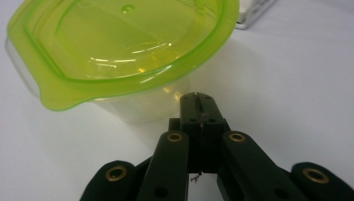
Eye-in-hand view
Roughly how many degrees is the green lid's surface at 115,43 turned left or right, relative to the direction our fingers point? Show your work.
Normal (right, down, forward): [-0.07, -0.47, -0.88]
Fingers: [0.00, -0.30, 0.96]
Result: 6° left
